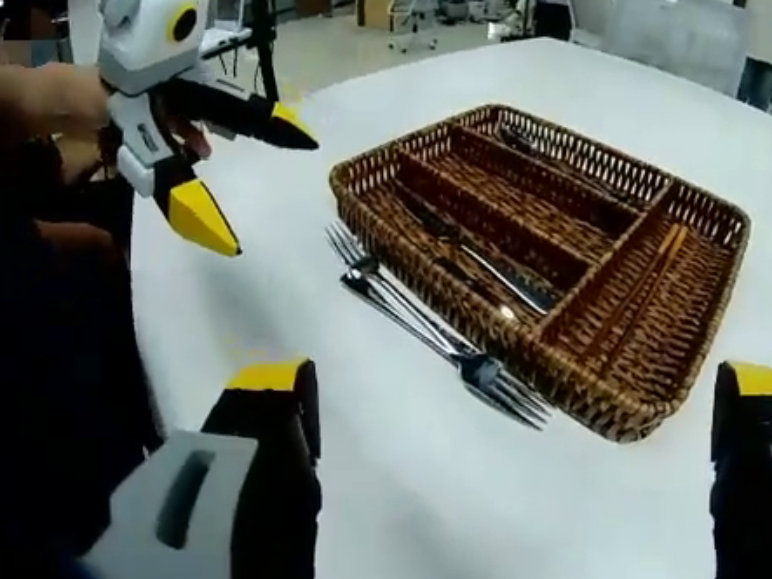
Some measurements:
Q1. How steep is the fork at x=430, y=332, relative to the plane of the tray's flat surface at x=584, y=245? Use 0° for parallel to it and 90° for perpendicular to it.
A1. 2 deg

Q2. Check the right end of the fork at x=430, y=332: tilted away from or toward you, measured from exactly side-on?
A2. toward

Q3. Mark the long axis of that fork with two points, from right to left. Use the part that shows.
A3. x=547, y=420 and x=323, y=232

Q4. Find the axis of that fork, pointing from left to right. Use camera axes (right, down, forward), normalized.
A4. x=0.58, y=0.53, z=-0.62

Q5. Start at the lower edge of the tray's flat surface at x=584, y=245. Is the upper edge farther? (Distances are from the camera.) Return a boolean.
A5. true

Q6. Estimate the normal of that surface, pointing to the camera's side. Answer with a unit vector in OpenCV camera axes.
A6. x=-0.18, y=-0.62, z=-0.76

